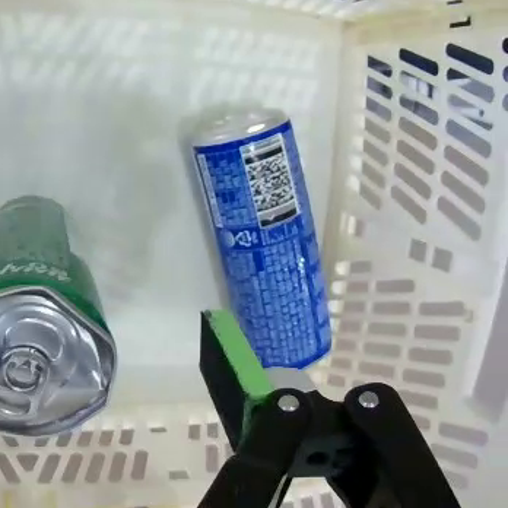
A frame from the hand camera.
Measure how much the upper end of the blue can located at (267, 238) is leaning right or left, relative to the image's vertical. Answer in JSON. {"direction": "left", "degrees": 13}
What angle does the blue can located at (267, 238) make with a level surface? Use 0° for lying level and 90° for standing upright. 2°
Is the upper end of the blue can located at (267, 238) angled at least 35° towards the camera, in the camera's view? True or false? false
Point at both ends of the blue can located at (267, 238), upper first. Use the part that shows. (233, 107) and (293, 370)
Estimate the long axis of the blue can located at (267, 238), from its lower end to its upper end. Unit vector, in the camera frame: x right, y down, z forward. x=-0.22, y=-0.91, z=-0.35
